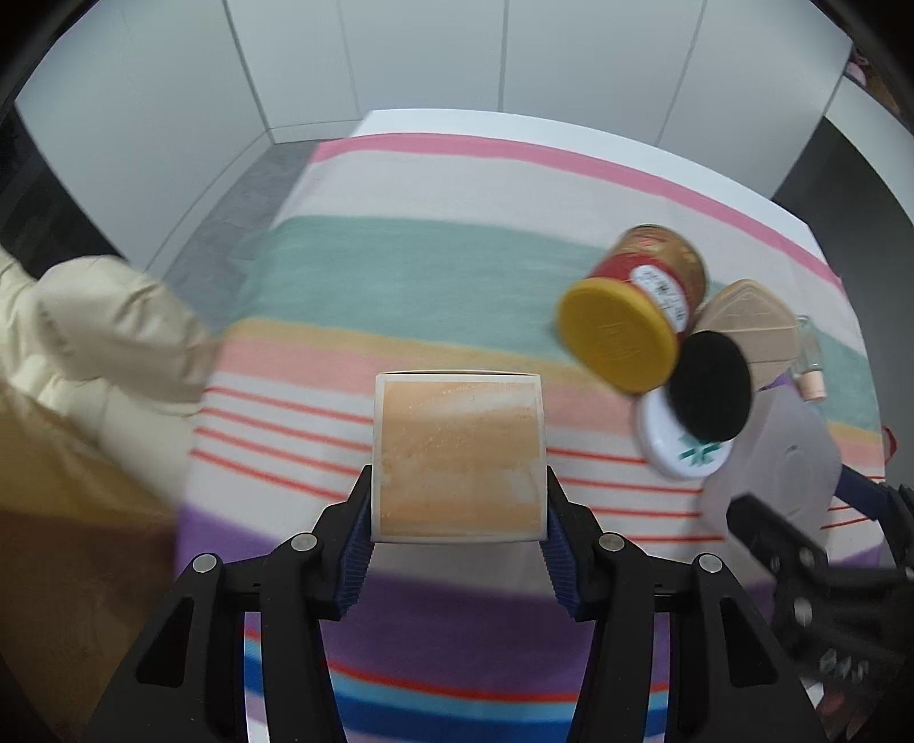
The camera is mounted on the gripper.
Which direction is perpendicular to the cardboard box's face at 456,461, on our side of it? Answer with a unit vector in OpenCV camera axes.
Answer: (0.04, -0.32, -0.95)
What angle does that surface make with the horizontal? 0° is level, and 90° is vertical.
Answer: 5°
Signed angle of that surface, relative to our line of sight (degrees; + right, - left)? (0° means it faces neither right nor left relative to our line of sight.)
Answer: 2
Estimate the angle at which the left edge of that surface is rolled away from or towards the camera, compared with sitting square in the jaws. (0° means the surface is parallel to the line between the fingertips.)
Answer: towards by 1°
